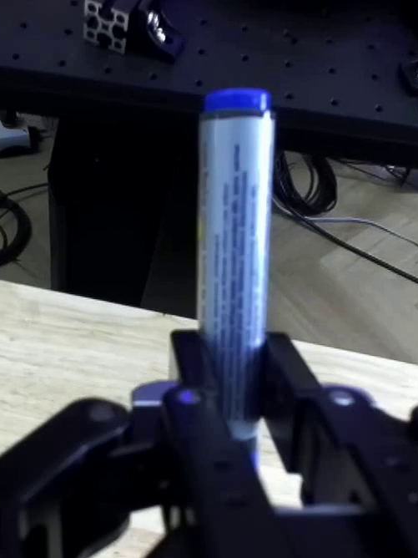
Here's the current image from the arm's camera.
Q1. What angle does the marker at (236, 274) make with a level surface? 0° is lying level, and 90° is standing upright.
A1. 41°.

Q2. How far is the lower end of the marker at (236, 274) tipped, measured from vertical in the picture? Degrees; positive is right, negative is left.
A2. 0

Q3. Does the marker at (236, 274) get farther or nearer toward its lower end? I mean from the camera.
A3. Farther.

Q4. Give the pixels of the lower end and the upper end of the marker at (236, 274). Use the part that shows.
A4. (236, 455) and (236, 88)

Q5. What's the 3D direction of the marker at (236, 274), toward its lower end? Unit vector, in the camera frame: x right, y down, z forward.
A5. (0.01, 0.98, 0.20)

